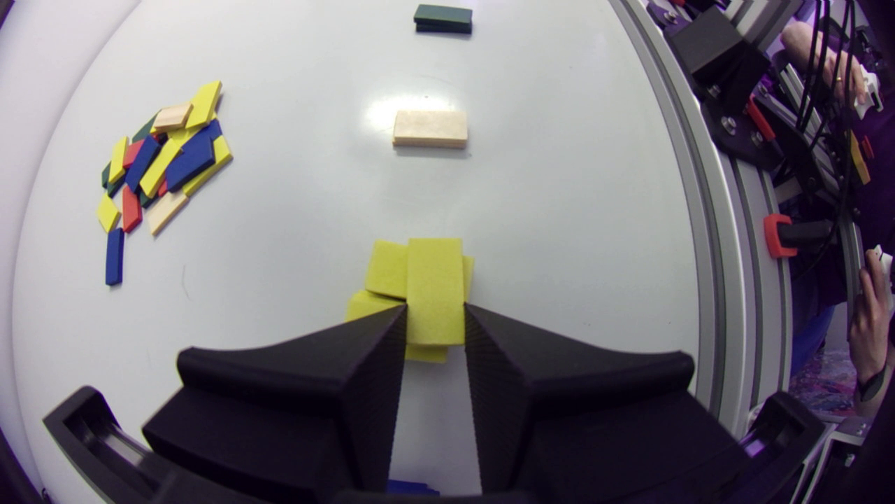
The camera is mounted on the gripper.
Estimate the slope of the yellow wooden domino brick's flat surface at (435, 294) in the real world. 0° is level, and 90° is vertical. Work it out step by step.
Normal (right, down, forward): [0.02, -0.36, -0.93]
Up: [0.04, -0.24, -0.97]
Result: 7 degrees
